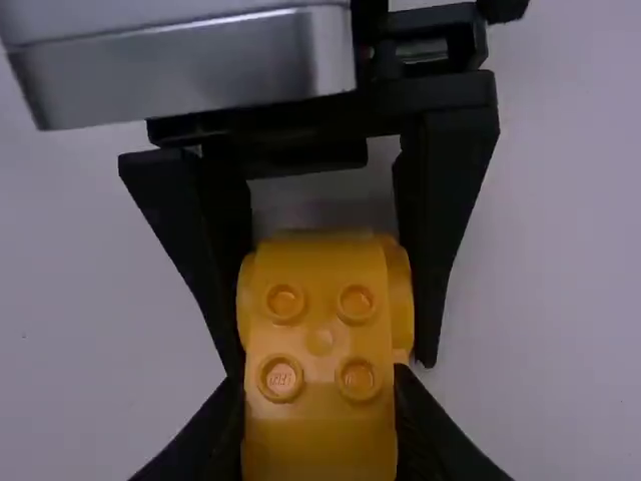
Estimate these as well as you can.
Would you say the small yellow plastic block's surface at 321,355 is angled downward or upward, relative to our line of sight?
Upward
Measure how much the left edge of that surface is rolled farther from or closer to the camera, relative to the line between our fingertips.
Farther from the camera by 2°
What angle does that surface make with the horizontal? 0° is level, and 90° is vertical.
4°
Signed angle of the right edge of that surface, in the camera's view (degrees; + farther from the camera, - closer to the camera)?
-3
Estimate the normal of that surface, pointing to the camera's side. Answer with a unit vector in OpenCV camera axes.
(-0.05, -0.41, -0.91)
